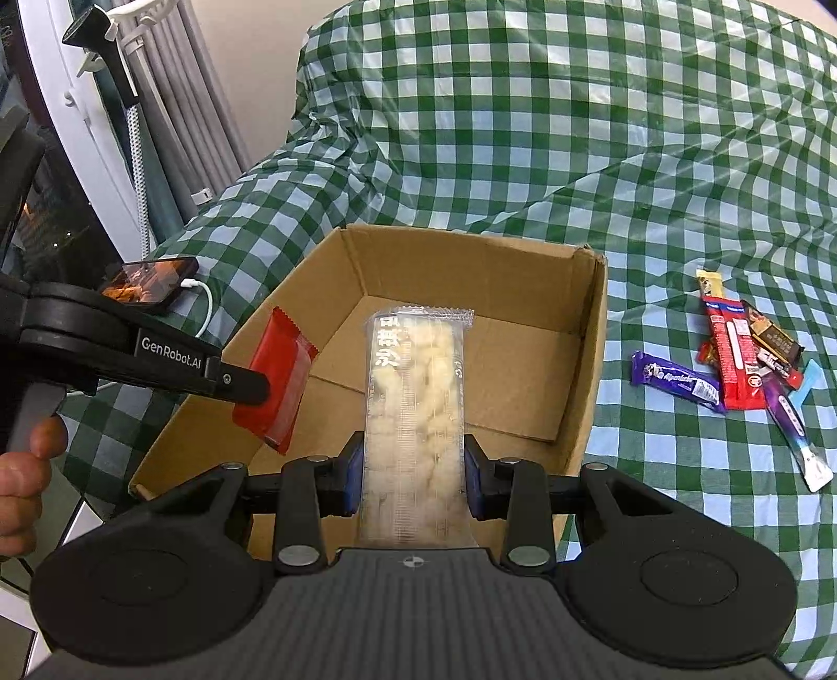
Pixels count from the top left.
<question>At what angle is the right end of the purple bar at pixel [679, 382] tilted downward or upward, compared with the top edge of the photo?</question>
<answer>down by 21 degrees</answer>
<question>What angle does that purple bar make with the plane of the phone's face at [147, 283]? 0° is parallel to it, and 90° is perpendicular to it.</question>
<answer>3 degrees</answer>
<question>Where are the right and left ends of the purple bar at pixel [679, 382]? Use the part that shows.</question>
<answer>[729, 402] and [629, 363]</answer>
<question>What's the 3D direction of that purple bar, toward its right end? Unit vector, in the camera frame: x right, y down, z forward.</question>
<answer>[0.82, 0.31, -0.48]</answer>
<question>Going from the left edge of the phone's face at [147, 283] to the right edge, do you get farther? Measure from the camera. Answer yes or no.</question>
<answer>no</answer>
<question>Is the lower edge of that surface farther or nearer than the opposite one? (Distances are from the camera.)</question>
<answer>nearer</answer>
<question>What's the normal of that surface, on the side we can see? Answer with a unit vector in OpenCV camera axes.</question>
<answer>[-0.09, -0.68, -0.73]</answer>
